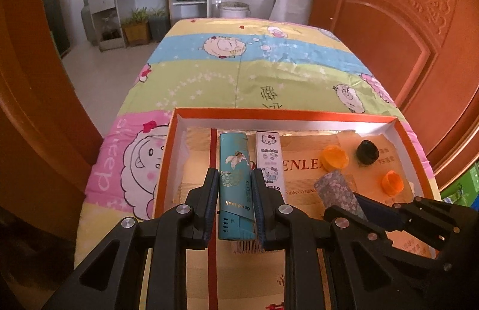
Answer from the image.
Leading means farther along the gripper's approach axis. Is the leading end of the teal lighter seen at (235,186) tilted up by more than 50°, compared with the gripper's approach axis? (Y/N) N
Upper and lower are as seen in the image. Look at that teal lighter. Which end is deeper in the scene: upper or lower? Upper.
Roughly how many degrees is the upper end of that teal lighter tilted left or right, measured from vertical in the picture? 2° left.
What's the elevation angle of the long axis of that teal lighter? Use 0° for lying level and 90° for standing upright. 6°.
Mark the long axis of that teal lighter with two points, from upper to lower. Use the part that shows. (233,132) and (236,240)
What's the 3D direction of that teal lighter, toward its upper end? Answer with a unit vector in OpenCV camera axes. x=-0.04, y=-0.89, z=0.45
